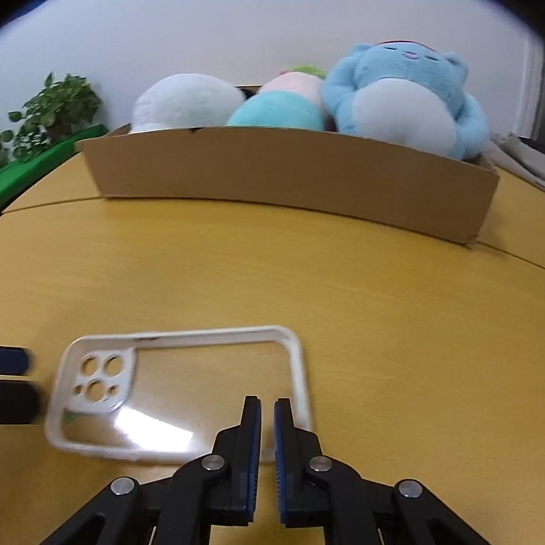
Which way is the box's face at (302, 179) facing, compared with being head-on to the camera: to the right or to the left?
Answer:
left
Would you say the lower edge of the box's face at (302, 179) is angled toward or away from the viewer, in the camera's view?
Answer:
away
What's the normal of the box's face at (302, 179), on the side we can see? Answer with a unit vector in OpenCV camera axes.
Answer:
[-0.29, 0.70, -0.65]
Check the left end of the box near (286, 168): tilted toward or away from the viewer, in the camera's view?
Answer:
away
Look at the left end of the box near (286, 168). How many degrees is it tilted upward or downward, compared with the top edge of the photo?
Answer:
up by 6°
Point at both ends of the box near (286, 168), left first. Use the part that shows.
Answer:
(76, 175) and (490, 218)
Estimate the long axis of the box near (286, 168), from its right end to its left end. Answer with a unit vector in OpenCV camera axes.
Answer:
[-0.95, -0.18, 0.23]
